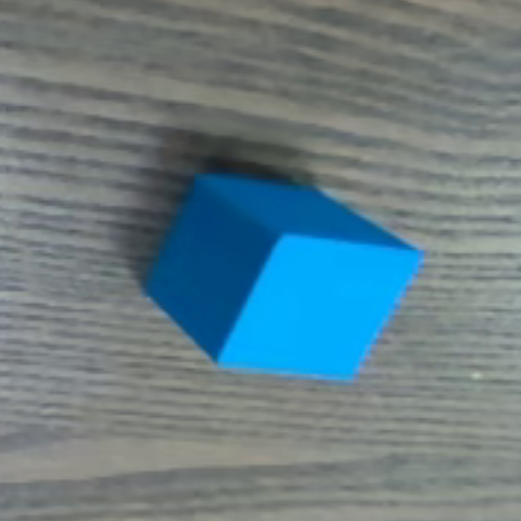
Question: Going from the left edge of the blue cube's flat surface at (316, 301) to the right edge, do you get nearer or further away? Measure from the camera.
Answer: Further away

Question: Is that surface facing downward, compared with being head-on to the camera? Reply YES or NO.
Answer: YES

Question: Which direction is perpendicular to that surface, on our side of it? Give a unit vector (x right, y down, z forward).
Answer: x=0.50, y=0.45, z=-0.74

